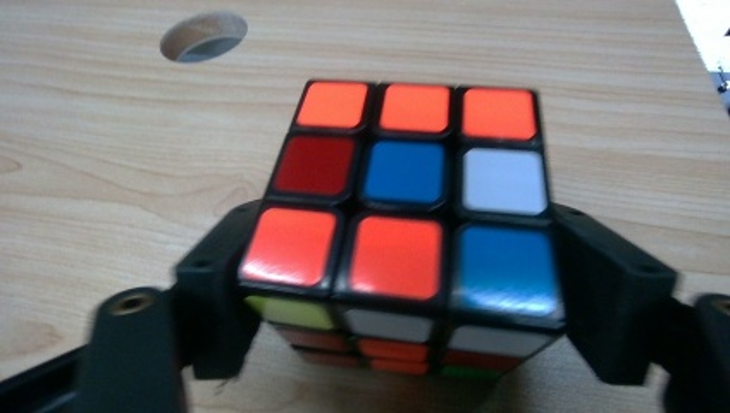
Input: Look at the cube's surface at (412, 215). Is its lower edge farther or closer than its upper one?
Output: closer
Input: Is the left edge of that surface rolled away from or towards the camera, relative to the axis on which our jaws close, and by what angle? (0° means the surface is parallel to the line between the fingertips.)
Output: away from the camera by 5 degrees
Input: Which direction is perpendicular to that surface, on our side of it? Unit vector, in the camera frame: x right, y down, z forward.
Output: (-0.08, -0.52, -0.85)
